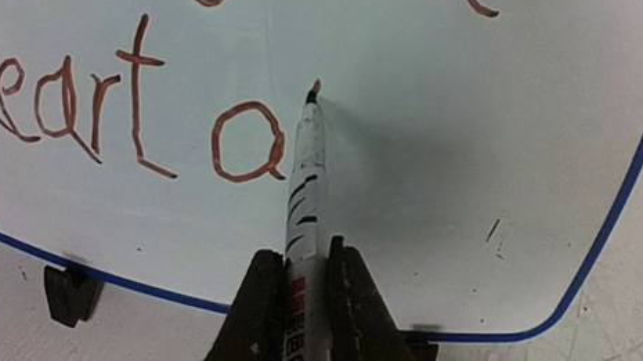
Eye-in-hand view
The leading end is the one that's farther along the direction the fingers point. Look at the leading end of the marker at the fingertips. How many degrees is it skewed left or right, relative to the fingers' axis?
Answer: Right by 1 degree.
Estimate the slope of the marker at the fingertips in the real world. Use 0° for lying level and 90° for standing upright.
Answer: 25 degrees.
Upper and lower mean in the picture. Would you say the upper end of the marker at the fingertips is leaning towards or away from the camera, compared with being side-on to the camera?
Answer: Away from the camera.
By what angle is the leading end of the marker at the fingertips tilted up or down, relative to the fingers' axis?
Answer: Down by 4 degrees.
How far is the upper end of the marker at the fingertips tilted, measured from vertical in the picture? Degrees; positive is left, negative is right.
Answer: -1
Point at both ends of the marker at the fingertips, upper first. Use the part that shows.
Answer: (310, 80) and (304, 360)
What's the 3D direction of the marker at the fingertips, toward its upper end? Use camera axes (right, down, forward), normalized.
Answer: (-0.01, -0.64, 0.77)
